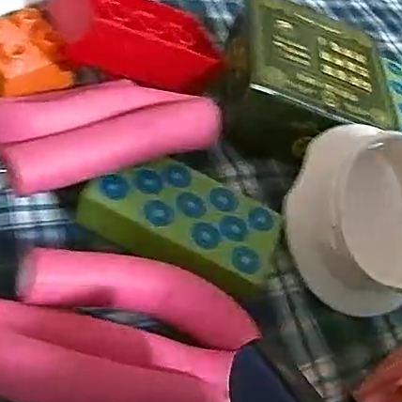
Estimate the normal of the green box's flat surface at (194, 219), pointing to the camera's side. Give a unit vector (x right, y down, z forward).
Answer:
[0.32, -0.58, -0.75]
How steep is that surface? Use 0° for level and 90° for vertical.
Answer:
1 degree
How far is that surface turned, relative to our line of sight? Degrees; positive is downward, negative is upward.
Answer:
-36
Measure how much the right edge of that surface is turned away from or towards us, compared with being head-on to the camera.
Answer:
22 degrees away from us
